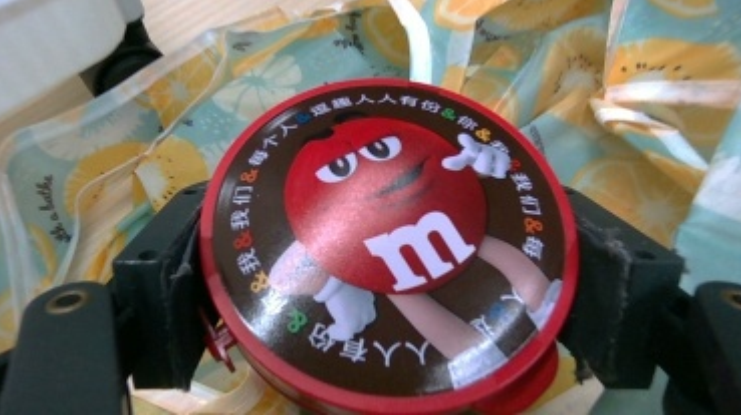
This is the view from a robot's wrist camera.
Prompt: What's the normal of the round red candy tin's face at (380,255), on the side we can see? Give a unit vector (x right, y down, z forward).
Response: (0.05, -0.51, -0.86)

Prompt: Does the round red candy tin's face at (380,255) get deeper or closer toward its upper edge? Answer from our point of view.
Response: Deeper.

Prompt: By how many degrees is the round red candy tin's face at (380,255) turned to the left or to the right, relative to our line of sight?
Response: To the right by 5 degrees.

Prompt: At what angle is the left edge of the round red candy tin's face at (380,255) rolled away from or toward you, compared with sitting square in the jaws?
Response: Away from me by 1 degree.

